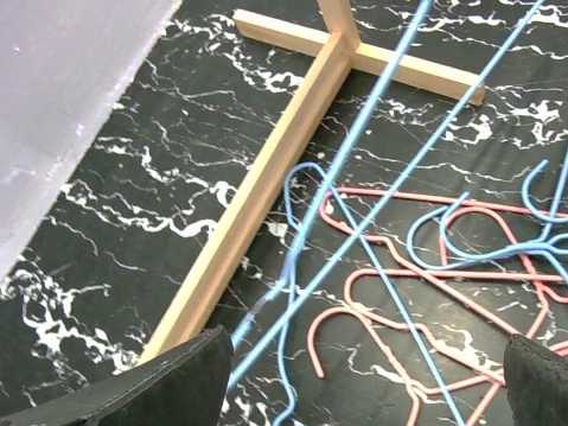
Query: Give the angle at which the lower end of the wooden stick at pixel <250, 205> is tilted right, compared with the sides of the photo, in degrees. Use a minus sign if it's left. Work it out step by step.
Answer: Ends: lower <157, 370>; upper <346, 38>
Result: -30
